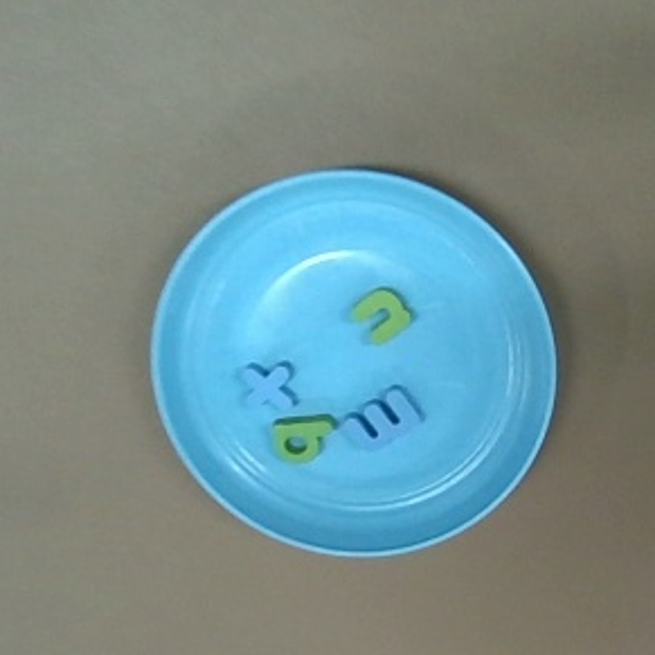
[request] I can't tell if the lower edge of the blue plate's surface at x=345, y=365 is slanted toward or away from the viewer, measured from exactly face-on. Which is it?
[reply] Away from the viewer
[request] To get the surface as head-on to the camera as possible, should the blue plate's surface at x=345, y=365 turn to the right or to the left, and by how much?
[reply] Turn it 4 deg to the right
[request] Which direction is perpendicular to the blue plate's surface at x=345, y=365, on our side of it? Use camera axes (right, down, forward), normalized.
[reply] (-0.09, 0.26, -0.96)
